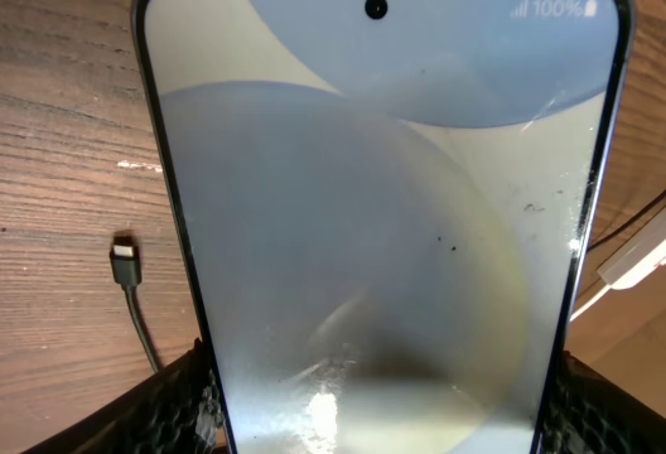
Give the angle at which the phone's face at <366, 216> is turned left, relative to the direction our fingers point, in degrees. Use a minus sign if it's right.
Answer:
-1
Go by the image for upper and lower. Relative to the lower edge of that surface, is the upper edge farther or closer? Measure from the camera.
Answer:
Closer
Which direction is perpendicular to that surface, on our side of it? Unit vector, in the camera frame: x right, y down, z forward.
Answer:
x=-0.10, y=0.39, z=-0.92
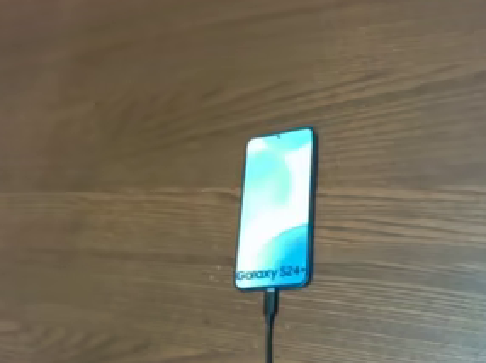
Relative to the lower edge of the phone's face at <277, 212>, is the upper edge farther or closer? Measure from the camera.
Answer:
Farther
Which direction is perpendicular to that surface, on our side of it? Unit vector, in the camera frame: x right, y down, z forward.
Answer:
x=-0.50, y=-0.42, z=-0.76
